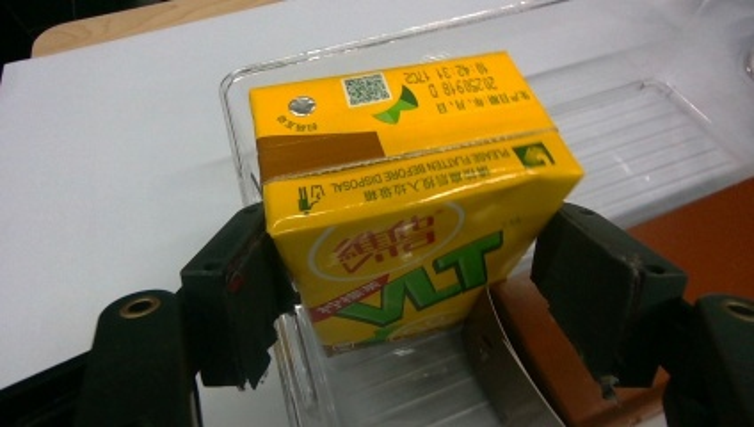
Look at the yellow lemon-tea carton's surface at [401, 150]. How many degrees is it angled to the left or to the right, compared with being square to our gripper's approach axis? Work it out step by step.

Normal (right, down, forward): x=-0.01, y=-0.40, z=-0.92
Fingers: x=0.00, y=-0.30, z=0.95
Result: 1° left

